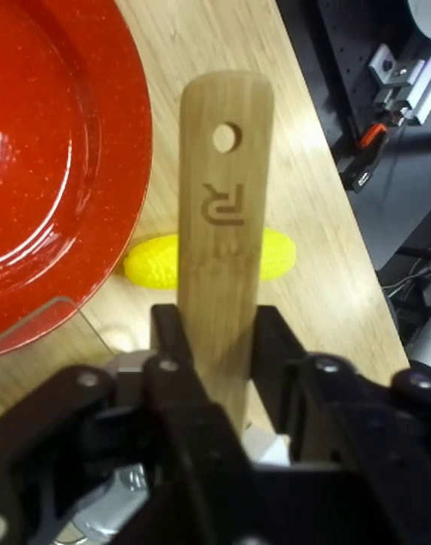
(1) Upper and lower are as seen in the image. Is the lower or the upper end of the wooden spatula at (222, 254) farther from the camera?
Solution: Lower
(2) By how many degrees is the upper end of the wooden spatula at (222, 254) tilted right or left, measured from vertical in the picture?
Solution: 0 deg
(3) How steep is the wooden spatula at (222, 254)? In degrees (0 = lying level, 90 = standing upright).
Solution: 3 deg
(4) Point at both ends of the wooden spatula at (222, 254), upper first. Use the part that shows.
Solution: (222, 70) and (221, 432)
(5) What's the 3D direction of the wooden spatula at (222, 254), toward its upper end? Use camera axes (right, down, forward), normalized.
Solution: x=0.00, y=-0.95, z=-0.30
